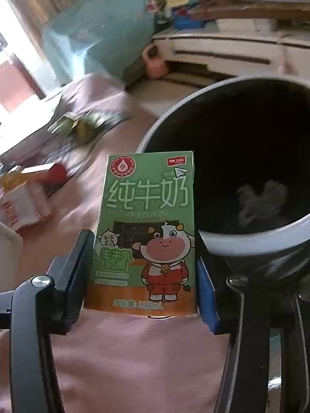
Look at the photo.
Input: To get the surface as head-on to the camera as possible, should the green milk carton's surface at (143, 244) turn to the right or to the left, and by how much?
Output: turn it right by 9°
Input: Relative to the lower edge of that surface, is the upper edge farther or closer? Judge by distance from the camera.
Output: farther
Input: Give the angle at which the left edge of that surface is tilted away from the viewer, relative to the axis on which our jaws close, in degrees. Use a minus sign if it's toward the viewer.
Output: 10
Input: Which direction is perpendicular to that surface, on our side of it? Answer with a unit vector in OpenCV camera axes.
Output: [-0.10, -0.46, -0.88]
